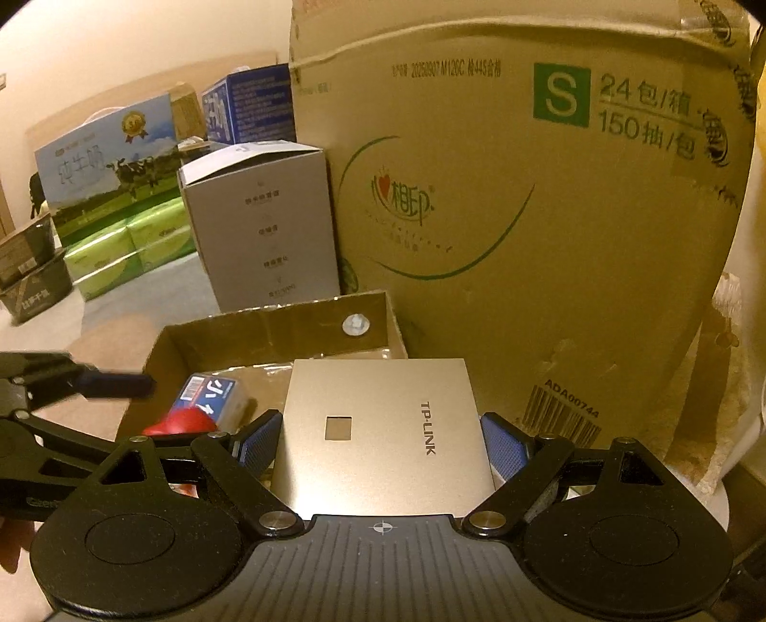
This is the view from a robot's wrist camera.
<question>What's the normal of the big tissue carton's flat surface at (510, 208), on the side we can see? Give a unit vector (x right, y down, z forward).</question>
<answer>x=-0.80, y=0.38, z=-0.46</answer>
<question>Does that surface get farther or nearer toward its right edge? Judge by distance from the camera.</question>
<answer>nearer</answer>
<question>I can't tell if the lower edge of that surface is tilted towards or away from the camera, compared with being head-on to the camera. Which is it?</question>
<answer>away from the camera</answer>
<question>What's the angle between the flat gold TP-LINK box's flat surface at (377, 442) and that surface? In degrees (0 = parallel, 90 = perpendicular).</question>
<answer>89 degrees</answer>
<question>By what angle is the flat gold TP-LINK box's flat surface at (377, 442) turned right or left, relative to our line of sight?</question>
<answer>0 degrees</answer>
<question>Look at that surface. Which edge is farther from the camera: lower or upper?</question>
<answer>the upper edge</answer>
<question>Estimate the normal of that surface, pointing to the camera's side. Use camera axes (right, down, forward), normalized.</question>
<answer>x=0.01, y=-0.79, z=-0.62</answer>
